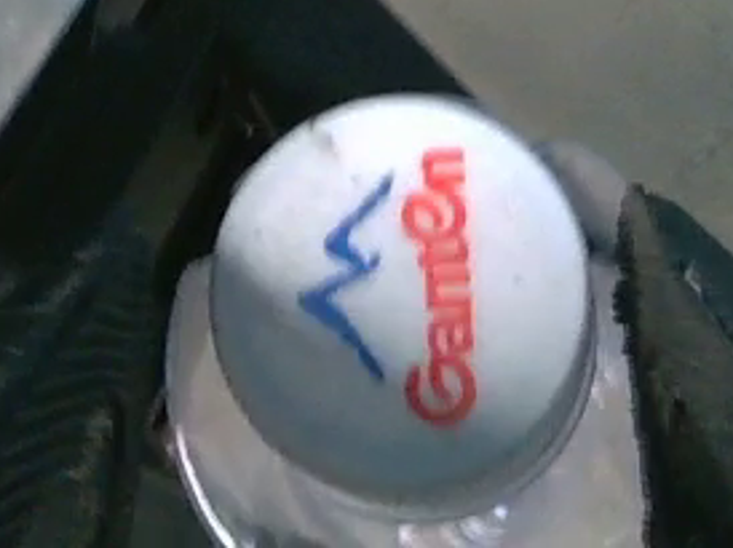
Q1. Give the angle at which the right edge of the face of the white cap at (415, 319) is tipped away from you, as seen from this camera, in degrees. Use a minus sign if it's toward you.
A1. -3

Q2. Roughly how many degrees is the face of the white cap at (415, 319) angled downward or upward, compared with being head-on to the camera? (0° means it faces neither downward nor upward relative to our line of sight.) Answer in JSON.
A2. {"direction": "up", "degrees": 6}

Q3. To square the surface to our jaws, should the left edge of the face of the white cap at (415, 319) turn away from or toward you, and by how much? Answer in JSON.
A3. {"turn": "toward", "degrees": 4}

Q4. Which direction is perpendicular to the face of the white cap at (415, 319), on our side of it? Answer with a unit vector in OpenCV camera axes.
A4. [-0.09, -0.15, -0.98]

